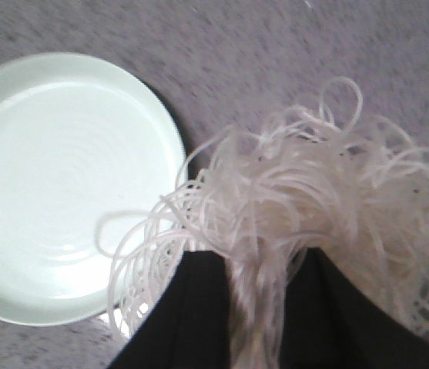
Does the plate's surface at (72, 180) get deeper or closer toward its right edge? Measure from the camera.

closer

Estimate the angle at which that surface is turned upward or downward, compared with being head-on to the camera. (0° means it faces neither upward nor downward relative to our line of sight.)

up by 15 degrees

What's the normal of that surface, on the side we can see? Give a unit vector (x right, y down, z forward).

x=-0.11, y=-0.22, z=-0.97

